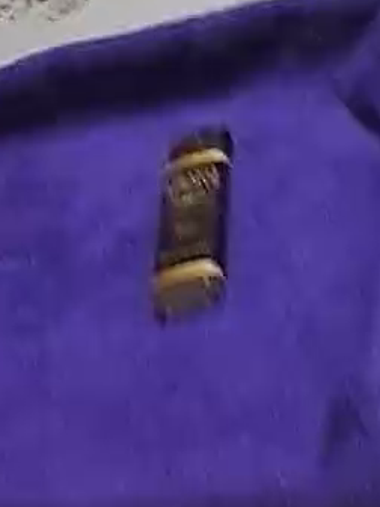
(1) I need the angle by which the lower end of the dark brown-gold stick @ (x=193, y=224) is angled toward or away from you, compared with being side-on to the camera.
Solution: 48° toward
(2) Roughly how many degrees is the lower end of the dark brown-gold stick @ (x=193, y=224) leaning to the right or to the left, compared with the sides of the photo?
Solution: 3° left
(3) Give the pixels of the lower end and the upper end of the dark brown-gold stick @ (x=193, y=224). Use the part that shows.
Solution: (x=189, y=320) and (x=200, y=128)
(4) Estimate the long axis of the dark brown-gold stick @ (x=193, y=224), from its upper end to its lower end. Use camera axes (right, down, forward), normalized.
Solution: [-0.03, 0.69, -0.72]
